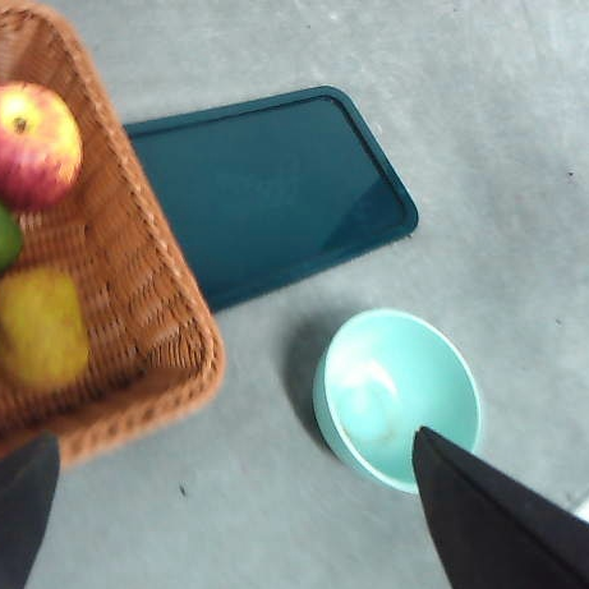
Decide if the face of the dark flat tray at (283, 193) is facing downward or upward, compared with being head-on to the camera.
up

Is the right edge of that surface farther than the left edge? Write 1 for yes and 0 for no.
1

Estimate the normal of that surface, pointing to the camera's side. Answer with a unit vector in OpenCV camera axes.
(0.42, -0.40, -0.81)

